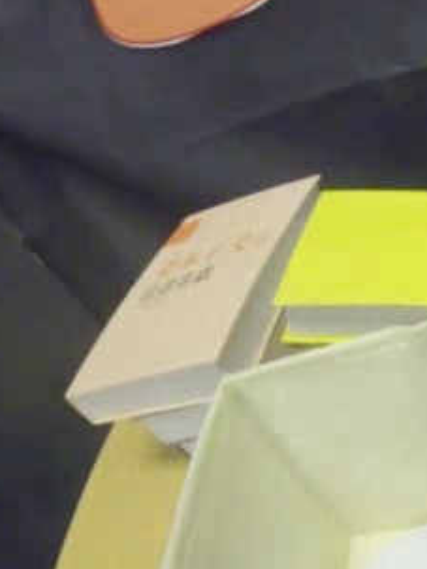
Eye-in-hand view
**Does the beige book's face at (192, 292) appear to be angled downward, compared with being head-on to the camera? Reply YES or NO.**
NO

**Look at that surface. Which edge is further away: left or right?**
left

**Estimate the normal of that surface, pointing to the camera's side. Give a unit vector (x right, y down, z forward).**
x=-0.50, y=-0.75, z=-0.44

